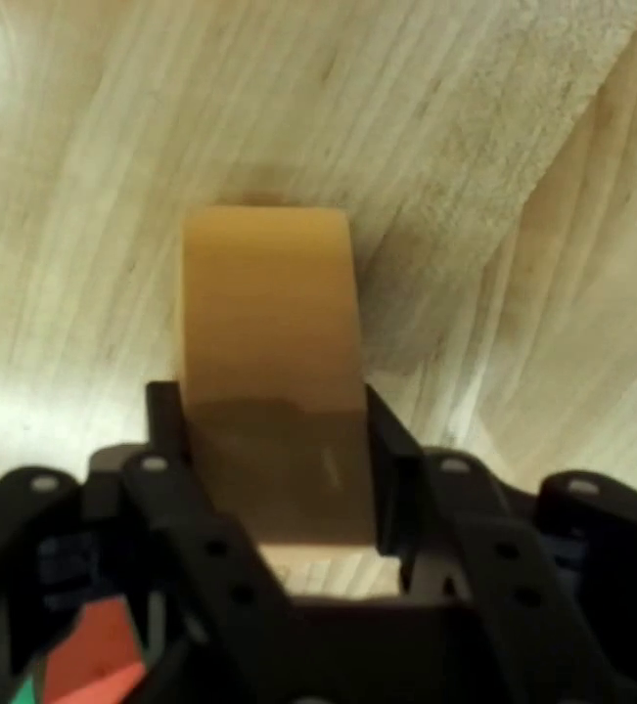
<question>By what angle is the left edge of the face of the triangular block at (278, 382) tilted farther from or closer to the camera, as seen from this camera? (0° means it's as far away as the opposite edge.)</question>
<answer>closer by 9 deg</answer>
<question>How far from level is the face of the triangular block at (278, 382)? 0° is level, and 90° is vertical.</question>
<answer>42 deg</answer>
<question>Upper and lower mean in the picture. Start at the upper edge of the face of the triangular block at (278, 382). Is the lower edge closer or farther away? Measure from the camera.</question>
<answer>closer</answer>
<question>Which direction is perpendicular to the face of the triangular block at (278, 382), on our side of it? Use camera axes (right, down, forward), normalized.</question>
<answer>(0.19, -0.27, -0.94)</answer>
